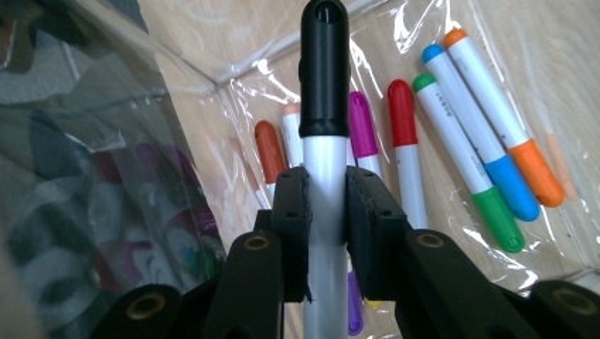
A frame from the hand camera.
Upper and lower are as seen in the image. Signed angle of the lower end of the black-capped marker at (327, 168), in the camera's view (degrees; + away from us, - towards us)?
1
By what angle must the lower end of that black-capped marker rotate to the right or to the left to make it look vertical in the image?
turn it 1° left
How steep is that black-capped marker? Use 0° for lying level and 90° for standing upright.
1°
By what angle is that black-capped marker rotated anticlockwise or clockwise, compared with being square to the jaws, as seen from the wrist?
2° anticlockwise
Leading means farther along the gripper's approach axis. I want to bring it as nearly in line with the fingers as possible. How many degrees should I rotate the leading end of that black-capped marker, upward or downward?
turn it 73° down
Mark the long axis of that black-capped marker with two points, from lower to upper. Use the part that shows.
(330, 337) and (323, 0)
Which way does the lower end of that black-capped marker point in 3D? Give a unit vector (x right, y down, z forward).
(0.02, 1.00, 0.01)
